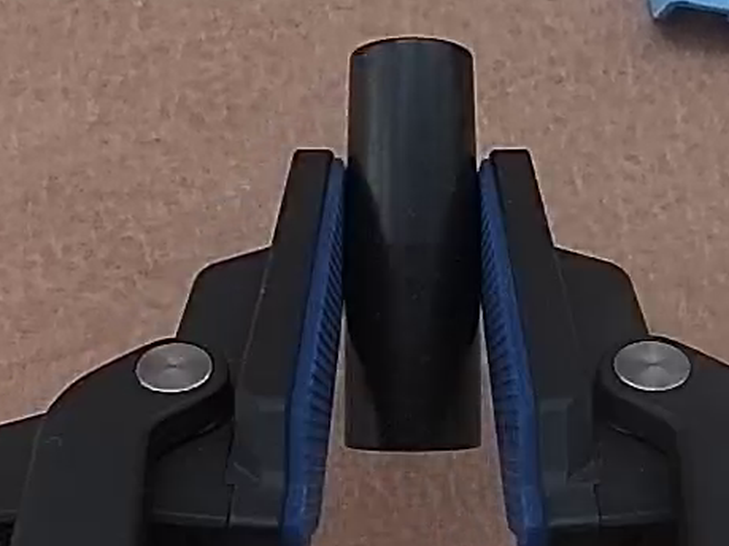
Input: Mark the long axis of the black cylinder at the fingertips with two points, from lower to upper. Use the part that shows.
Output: x=401, y=451 and x=423, y=39
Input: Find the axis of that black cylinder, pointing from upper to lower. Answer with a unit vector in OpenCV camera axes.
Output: (-0.07, 0.99, -0.11)
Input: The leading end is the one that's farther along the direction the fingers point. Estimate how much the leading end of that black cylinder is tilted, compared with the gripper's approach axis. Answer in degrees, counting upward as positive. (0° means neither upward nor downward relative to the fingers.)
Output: 48
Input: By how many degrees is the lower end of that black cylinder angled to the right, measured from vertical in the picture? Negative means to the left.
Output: -3
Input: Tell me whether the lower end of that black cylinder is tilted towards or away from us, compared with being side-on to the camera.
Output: towards
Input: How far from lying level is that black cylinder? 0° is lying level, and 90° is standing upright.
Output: 4 degrees
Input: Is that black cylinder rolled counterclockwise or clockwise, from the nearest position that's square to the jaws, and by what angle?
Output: 4 degrees CW
